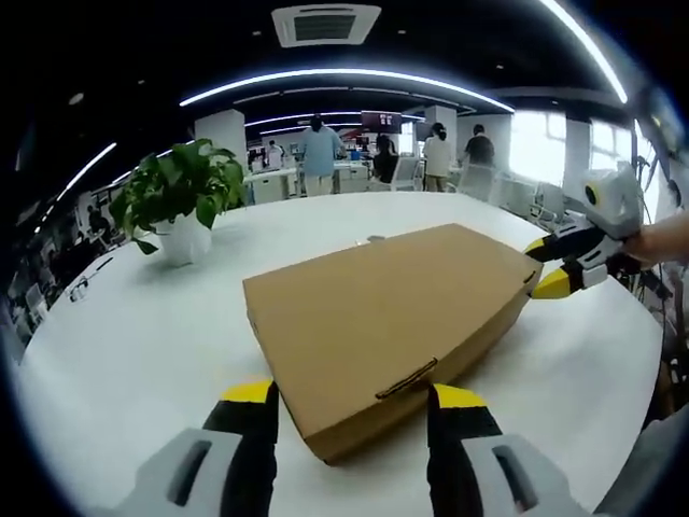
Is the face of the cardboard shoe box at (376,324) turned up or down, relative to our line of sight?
Up
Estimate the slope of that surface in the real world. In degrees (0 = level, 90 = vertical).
2°
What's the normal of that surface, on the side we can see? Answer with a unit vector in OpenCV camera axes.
[-0.04, -0.88, -0.48]
